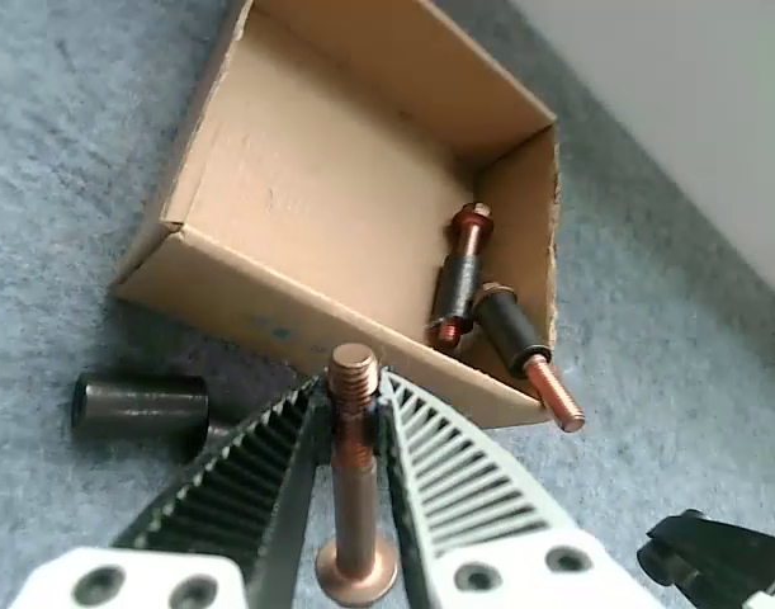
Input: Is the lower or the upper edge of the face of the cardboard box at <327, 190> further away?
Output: Upper
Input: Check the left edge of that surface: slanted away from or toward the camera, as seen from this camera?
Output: Toward
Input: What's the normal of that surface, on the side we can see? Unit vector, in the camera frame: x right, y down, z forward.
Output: (0.61, -0.28, -0.74)
